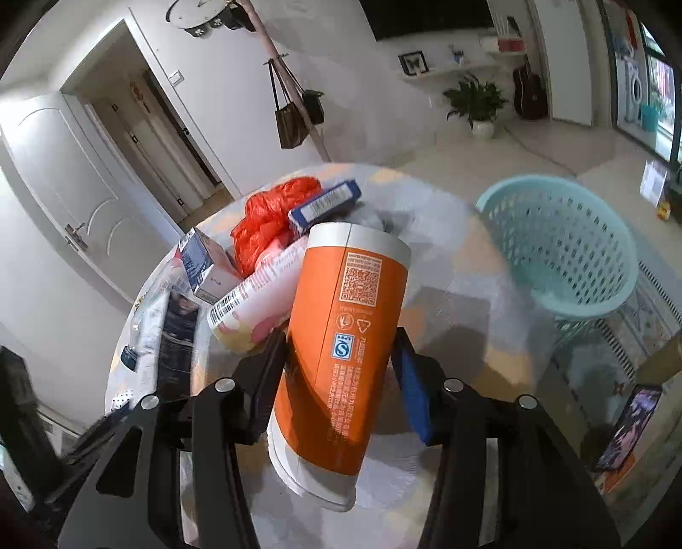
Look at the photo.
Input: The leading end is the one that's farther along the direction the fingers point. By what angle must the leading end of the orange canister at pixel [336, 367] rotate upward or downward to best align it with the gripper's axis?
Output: turn it 64° down
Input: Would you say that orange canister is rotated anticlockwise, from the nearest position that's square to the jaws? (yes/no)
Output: no
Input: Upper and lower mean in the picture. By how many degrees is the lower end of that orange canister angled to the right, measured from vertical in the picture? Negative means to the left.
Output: -13
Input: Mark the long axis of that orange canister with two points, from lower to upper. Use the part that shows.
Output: [304, 503] and [365, 226]
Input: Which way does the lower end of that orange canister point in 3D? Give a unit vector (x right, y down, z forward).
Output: [-0.21, 0.96, -0.18]
